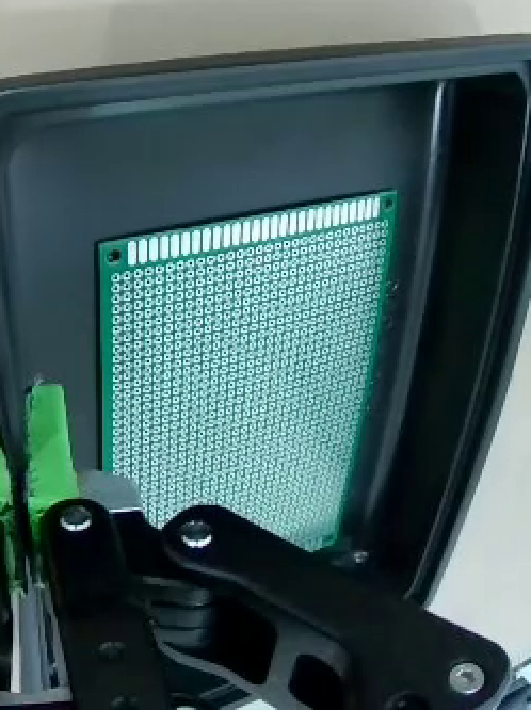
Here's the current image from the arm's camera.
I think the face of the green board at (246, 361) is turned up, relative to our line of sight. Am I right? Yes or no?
No.
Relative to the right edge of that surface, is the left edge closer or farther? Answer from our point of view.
Closer.
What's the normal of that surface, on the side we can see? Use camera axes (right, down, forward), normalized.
x=0.48, y=0.50, z=-0.72
